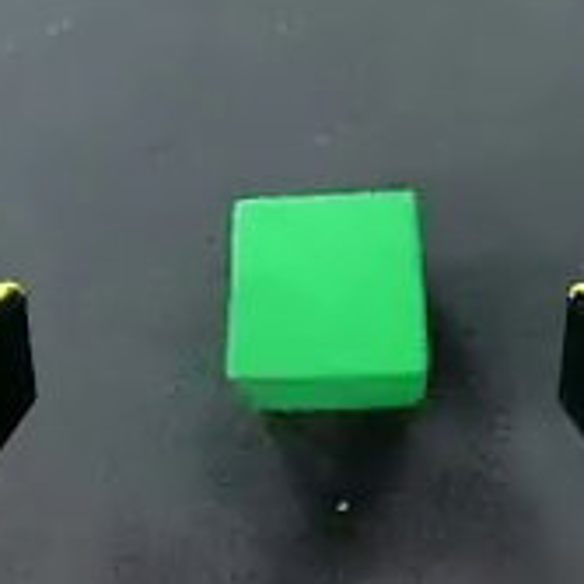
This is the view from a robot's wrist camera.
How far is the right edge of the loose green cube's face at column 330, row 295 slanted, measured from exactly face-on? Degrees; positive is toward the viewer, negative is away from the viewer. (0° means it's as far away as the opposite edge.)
5
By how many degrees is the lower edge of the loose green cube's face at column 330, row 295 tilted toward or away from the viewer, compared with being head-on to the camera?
Toward the viewer by 18°.
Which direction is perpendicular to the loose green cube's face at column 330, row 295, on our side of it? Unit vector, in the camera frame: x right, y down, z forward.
[-0.14, -0.32, -0.94]
